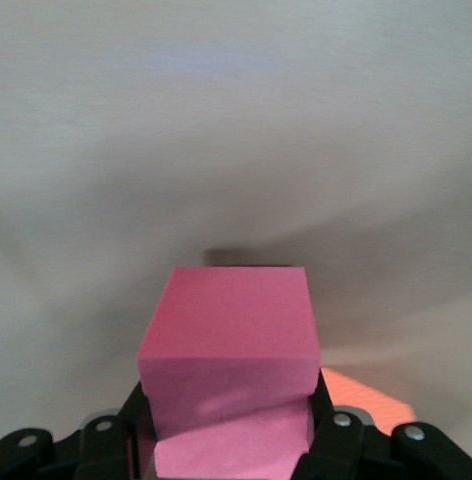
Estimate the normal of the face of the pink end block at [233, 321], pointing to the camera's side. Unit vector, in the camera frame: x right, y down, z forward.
x=-0.02, y=-0.90, z=-0.44
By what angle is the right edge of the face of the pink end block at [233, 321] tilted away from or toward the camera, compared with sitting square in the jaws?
Away from the camera by 1 degree.
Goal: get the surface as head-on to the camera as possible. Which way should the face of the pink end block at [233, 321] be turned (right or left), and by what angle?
Turn it right by 2 degrees.
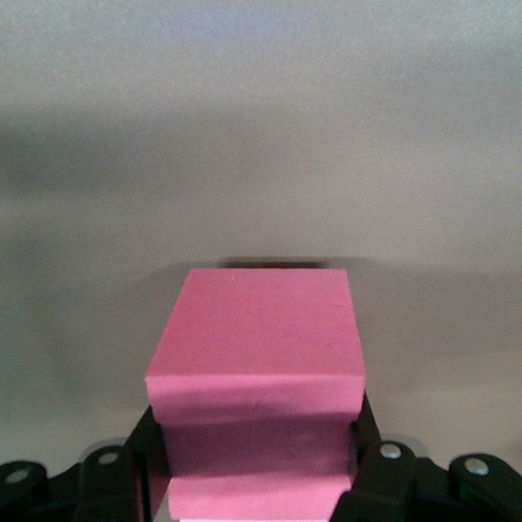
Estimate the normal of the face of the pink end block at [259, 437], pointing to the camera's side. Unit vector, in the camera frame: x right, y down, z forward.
x=-0.03, y=0.43, z=-0.90
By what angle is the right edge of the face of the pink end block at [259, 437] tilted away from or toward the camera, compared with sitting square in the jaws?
Away from the camera by 1 degree.
